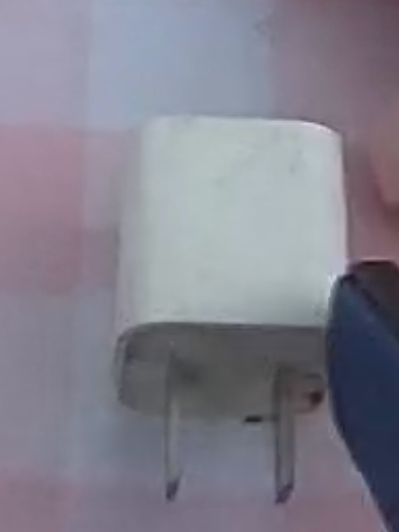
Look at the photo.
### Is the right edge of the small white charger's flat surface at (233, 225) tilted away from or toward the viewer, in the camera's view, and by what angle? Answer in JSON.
{"direction": "away", "degrees": 8}

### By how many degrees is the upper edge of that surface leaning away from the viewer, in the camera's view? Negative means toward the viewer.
30

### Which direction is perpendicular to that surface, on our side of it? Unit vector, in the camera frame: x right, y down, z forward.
[0.10, -0.47, -0.87]

